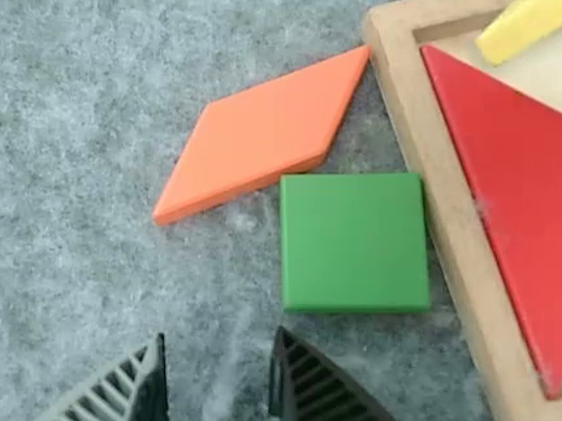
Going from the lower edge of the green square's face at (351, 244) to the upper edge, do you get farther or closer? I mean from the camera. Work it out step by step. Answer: Normal (right, down, forward): [0.09, -0.35, -0.93]
Result: farther
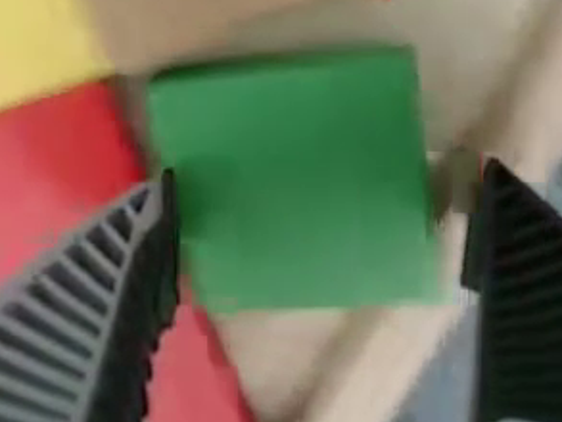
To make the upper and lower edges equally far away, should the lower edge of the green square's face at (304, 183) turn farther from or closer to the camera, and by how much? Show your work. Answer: Normal (right, down, forward): [-0.01, 0.48, -0.88]
Result: turn it 27° closer to the camera
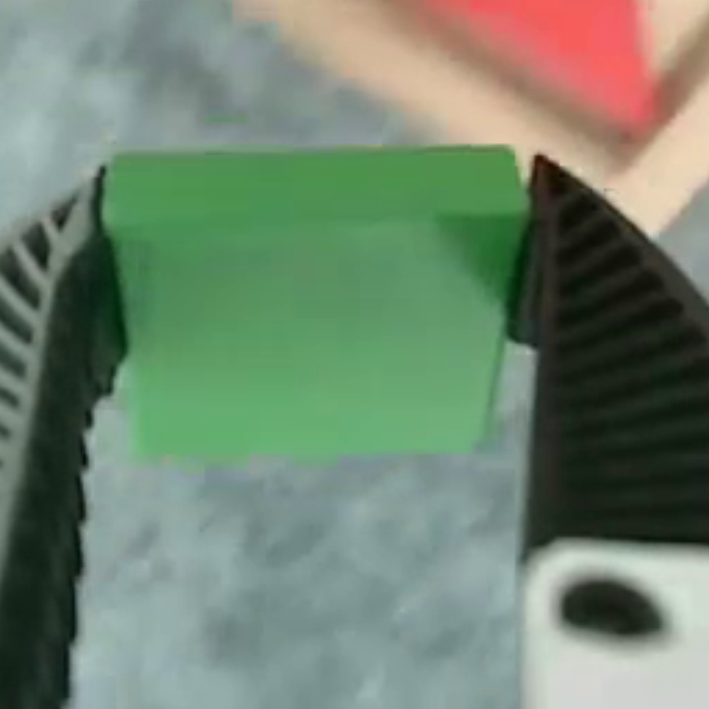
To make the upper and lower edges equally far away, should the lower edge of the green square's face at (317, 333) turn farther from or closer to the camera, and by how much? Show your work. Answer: Normal (right, down, forward): [0.08, 0.78, -0.62]
Result: turn it 50° closer to the camera
